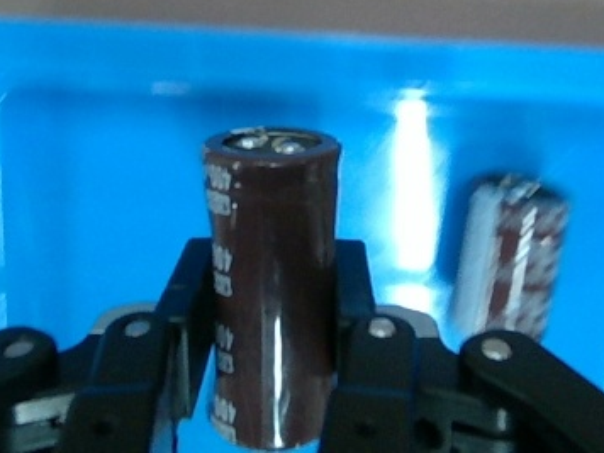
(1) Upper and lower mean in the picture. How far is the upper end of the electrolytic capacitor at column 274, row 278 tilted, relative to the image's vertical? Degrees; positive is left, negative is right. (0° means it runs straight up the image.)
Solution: 3
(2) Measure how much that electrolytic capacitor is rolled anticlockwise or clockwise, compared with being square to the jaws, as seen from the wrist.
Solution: anticlockwise by 1°
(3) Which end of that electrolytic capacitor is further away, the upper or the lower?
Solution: the lower end
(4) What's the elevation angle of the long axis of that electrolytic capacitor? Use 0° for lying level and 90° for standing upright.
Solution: 2°
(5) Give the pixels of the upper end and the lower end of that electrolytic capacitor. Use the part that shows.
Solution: column 267, row 127 and column 282, row 451
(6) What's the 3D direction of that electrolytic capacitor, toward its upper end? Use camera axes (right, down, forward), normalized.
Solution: [-0.04, -0.93, -0.37]
